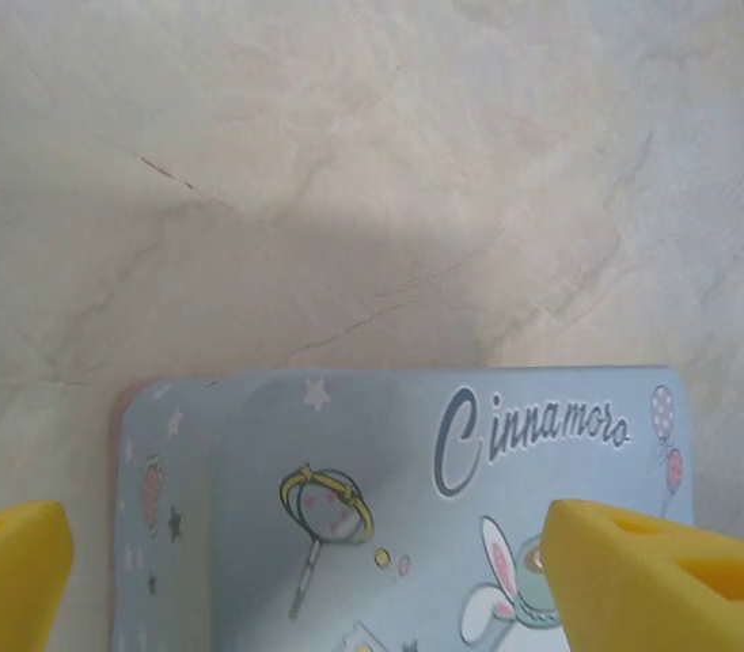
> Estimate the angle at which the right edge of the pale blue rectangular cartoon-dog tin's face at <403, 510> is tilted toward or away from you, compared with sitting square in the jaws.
away by 33°
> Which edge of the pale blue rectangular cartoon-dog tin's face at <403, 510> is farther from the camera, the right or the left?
right
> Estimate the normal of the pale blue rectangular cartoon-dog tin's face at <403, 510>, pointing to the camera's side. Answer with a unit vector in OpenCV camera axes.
(0.65, -0.07, -0.76)
